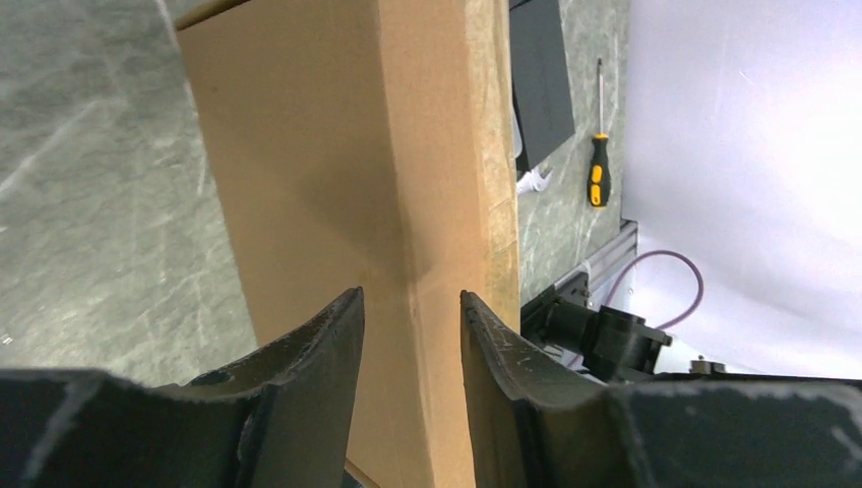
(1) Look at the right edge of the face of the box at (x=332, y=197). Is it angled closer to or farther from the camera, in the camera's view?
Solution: closer
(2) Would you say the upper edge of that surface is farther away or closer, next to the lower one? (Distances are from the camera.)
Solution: closer
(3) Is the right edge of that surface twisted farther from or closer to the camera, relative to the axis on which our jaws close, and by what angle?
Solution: closer by 44°
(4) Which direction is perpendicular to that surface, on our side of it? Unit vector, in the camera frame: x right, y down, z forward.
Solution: x=-0.70, y=0.30, z=-0.65
